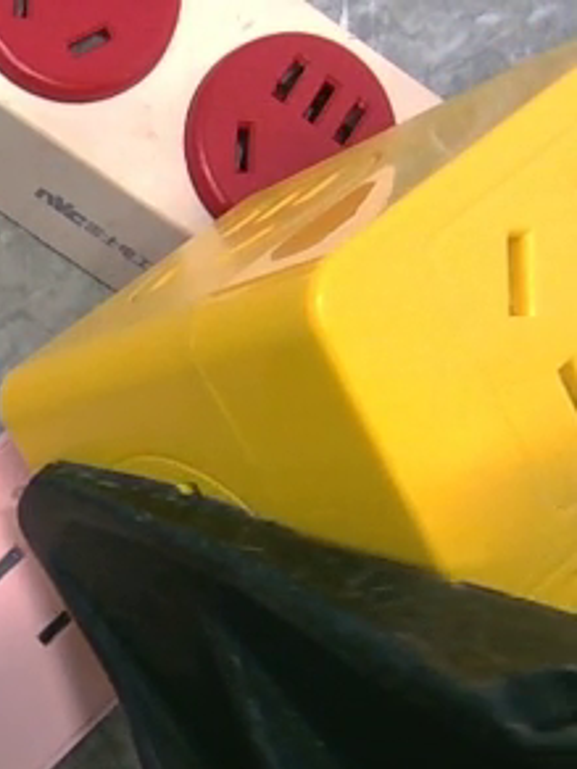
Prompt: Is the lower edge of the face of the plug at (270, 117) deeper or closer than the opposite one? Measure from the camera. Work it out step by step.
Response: Normal (right, down, forward): (0.51, -0.22, -0.83)
Result: closer

